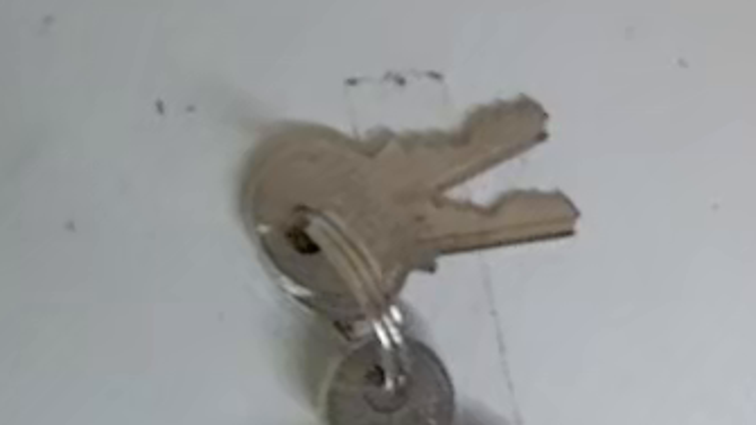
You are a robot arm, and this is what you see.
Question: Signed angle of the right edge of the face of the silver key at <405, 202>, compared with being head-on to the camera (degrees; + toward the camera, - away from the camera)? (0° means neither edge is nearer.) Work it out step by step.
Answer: Normal (right, down, forward): [0.52, -0.05, -0.85]
Result: -32

